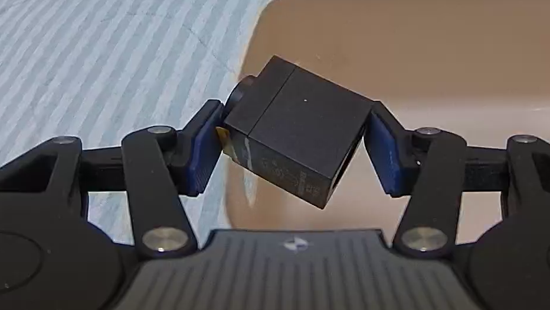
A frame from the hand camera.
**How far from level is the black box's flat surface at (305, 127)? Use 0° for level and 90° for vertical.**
12 degrees

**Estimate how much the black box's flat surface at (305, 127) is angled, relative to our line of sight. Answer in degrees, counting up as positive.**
27

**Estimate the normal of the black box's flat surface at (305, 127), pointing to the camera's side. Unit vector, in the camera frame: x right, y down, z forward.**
[0.01, -0.40, -0.92]

